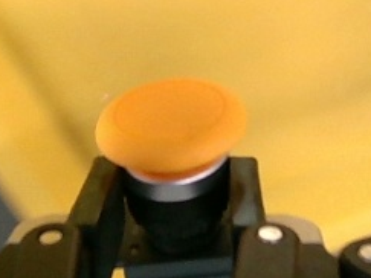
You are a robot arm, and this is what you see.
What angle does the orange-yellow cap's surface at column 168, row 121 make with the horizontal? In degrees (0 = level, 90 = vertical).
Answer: 83 degrees
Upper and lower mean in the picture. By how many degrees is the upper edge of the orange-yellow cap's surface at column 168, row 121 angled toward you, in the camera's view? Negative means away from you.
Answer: -51
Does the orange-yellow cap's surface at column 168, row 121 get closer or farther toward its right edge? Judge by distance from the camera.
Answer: Closer
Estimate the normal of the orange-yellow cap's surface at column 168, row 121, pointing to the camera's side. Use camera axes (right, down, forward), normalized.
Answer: (-0.11, -0.76, -0.64)
